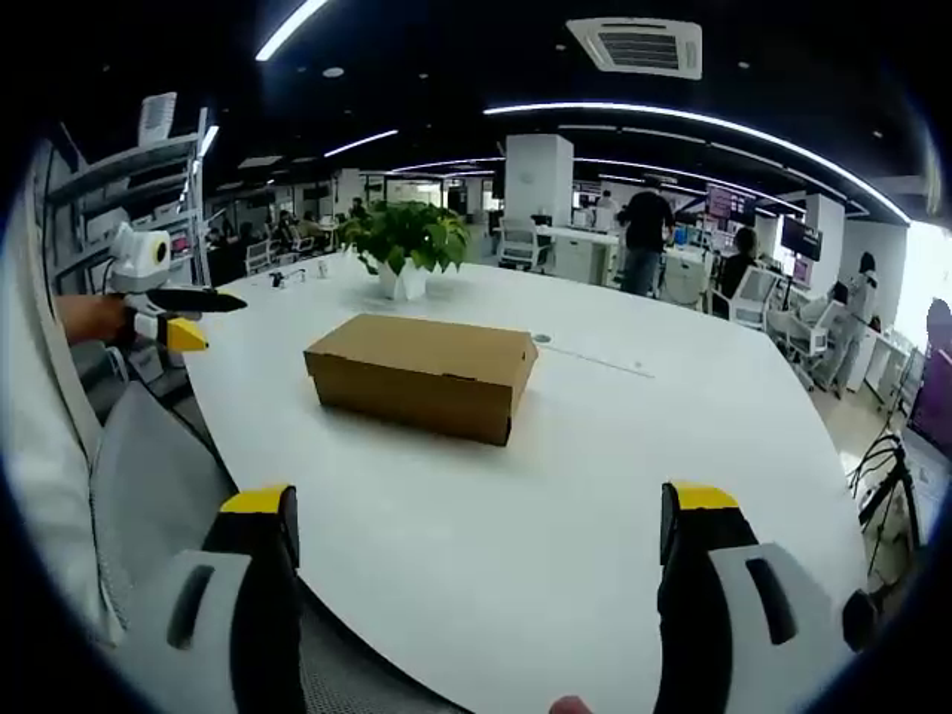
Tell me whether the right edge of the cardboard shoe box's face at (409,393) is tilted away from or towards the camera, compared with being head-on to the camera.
towards the camera
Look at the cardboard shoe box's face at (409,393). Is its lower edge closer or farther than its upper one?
farther
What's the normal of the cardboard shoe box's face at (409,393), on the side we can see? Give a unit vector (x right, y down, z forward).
(-0.27, 0.48, -0.84)
